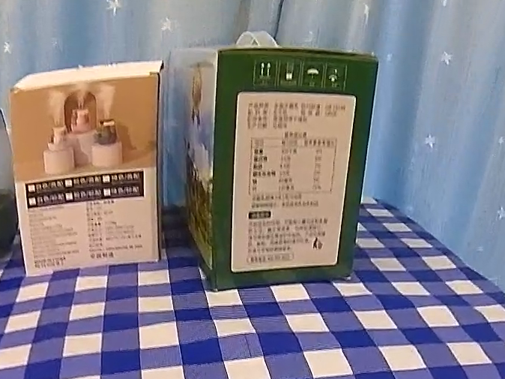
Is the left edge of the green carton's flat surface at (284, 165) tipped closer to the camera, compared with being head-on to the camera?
Yes
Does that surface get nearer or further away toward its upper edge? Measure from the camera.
Nearer
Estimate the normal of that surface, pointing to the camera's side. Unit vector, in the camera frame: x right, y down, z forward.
[0.24, 0.27, -0.93]
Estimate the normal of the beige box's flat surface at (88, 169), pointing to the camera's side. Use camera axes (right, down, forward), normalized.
[0.11, 0.25, -0.96]
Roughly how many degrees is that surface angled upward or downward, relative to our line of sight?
12° downward
